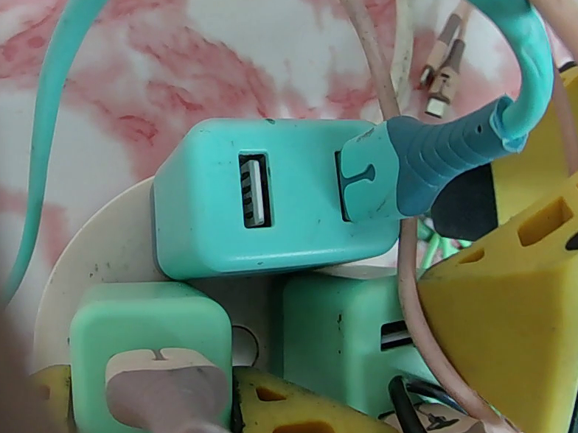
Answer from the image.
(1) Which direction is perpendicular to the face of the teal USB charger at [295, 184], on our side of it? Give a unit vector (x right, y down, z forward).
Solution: x=0.33, y=-0.14, z=-0.93
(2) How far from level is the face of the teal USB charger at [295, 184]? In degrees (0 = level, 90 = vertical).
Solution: 7°
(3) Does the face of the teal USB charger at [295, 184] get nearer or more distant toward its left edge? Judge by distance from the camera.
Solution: nearer
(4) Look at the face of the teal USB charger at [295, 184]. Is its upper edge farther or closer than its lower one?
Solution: farther
